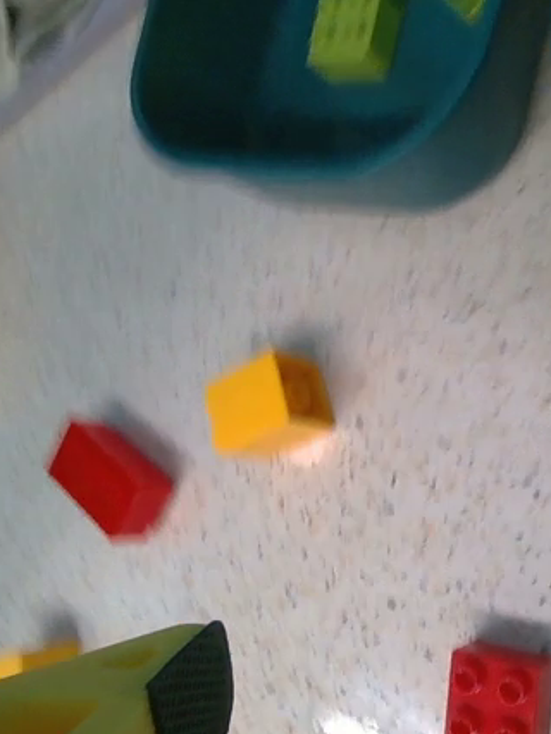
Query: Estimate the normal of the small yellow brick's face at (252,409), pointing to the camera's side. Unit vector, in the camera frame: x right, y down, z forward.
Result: (-0.64, -0.19, -0.75)
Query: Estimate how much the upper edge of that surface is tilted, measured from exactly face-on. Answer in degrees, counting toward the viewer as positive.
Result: -11
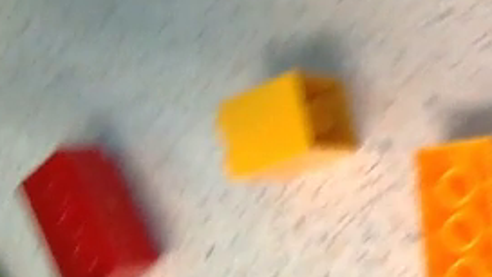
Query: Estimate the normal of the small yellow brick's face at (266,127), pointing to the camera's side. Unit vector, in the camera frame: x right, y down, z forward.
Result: (-0.66, -0.05, -0.75)
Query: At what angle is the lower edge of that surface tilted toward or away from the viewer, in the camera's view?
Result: 5° toward
